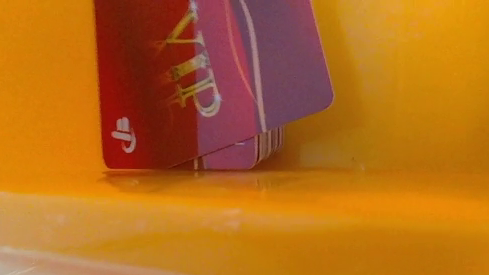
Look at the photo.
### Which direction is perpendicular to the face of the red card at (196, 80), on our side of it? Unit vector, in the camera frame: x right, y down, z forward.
(-0.49, -0.07, -0.87)

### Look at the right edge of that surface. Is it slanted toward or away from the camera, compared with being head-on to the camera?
toward

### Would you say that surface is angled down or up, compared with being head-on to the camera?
up

